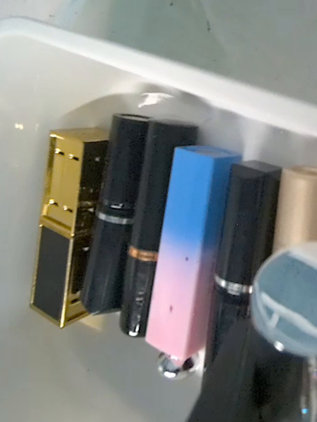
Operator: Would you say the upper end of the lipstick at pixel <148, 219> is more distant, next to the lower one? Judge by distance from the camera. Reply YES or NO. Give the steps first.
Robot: Ends: upper <165, 118>; lower <128, 335>
Axis, lower to upper (right, down, forward): x=0.13, y=-0.94, z=-0.31
Result: NO
